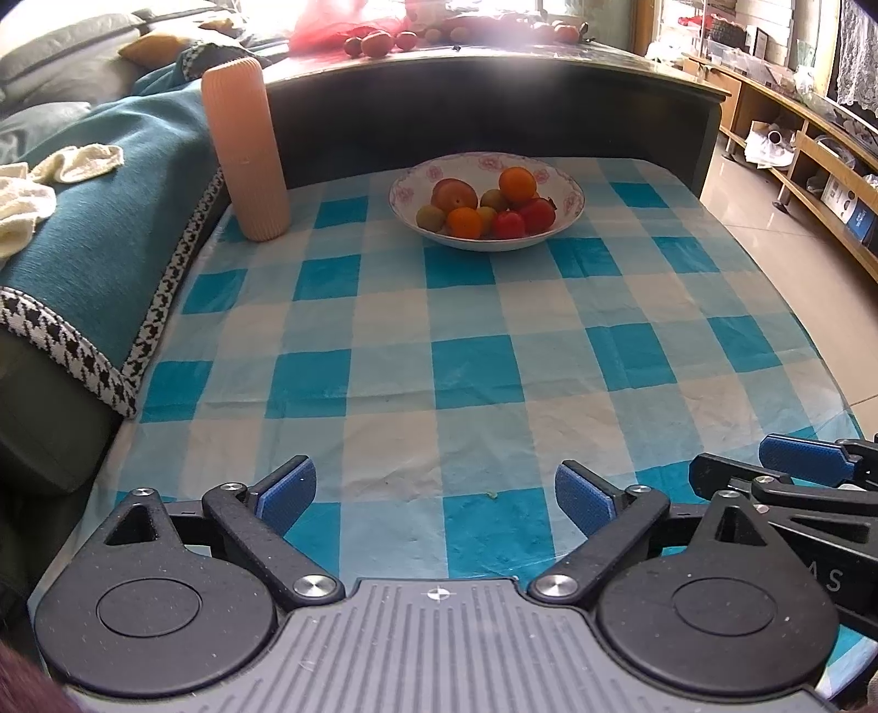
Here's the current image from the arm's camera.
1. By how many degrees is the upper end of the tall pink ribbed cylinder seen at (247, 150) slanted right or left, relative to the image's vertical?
left by 14 degrees
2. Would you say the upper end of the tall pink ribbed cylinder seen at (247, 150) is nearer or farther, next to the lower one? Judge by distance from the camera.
nearer
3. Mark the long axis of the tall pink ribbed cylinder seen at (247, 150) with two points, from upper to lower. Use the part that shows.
(227, 62) and (272, 239)
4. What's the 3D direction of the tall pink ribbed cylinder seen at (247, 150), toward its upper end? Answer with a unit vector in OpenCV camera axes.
[-0.02, -0.65, -0.76]
